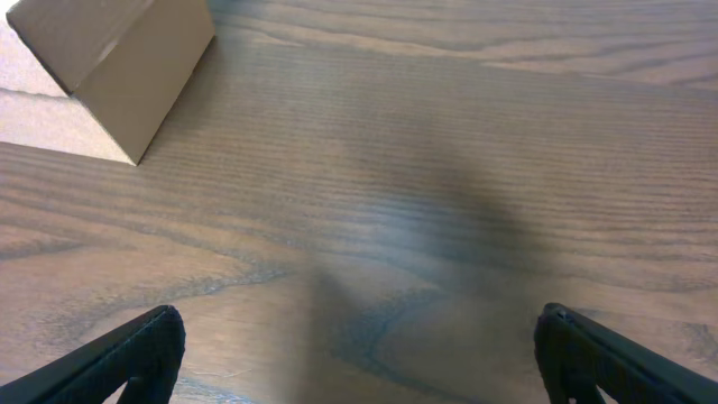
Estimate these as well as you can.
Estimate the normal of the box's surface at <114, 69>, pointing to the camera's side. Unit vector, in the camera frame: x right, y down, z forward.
x=0.98, y=0.16, z=-0.07
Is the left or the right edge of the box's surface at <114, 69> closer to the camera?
Left.
